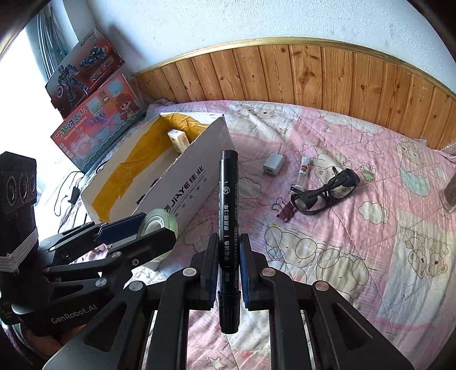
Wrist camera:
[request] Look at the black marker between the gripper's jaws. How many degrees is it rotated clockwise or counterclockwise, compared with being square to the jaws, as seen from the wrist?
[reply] 0°
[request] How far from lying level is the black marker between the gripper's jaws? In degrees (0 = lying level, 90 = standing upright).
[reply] 22°
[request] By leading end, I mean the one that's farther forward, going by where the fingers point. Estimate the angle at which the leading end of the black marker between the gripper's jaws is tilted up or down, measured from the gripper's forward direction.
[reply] 61° up
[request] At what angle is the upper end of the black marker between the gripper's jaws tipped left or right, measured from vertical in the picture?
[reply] 0°
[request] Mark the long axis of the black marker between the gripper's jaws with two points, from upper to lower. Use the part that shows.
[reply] x=229, y=150 and x=229, y=333
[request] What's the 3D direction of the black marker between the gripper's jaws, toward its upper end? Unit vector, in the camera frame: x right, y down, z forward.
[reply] x=0.00, y=-0.96, z=0.28
